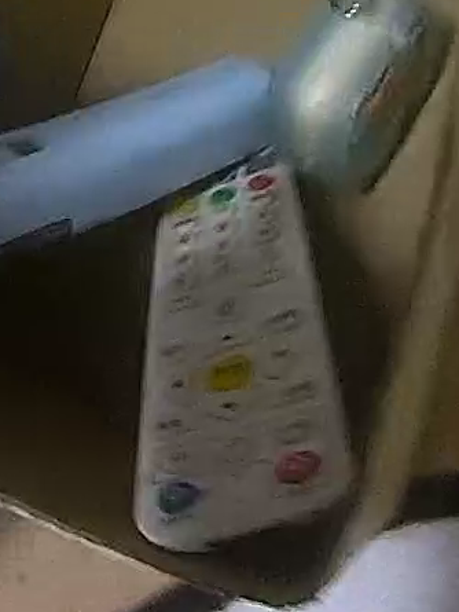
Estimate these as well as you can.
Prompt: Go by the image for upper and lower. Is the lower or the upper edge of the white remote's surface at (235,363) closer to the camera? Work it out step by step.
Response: Normal (right, down, forward): [-0.33, -0.72, -0.61]
Result: Lower.

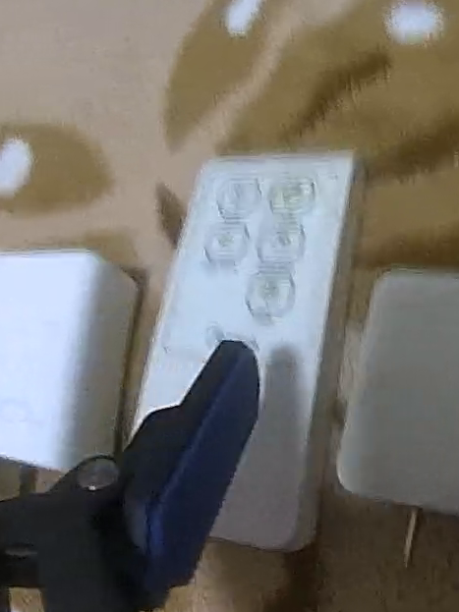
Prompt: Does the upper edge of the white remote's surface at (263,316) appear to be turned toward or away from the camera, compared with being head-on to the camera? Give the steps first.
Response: Normal (right, down, forward): [-0.44, -0.38, -0.81]
Result: Away.

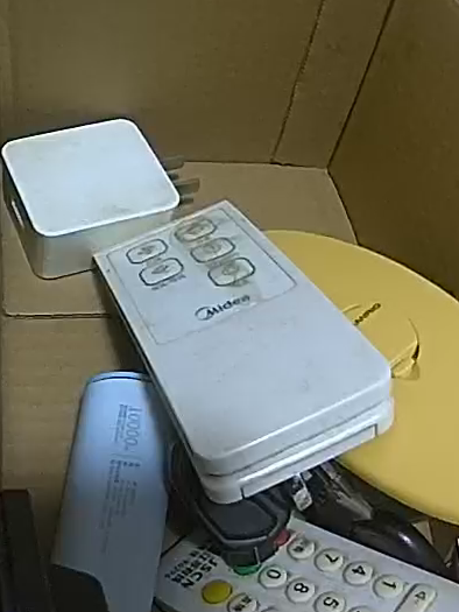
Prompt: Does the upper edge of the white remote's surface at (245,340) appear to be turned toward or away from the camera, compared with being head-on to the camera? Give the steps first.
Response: Normal (right, down, forward): [-0.20, -0.68, -0.71]
Result: Away.

